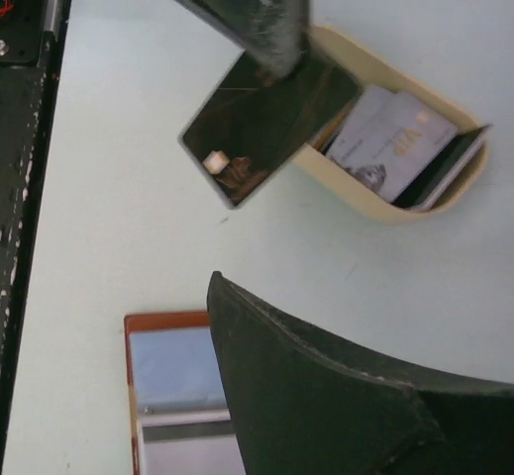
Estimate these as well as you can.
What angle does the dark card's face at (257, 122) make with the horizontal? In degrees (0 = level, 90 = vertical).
47°
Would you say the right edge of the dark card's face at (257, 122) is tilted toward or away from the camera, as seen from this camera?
toward the camera
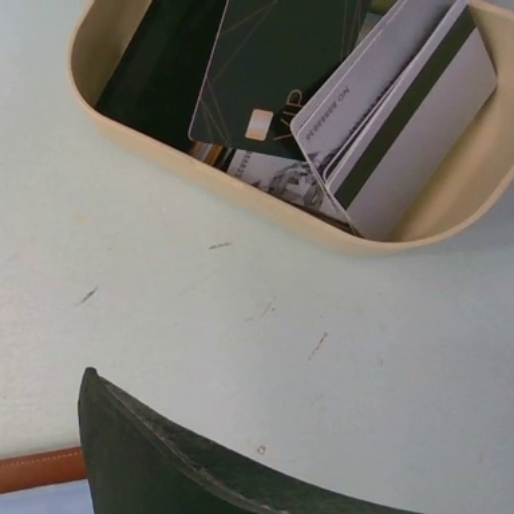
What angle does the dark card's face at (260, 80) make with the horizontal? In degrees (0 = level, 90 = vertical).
11°
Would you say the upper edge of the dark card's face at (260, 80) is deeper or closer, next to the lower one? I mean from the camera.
deeper
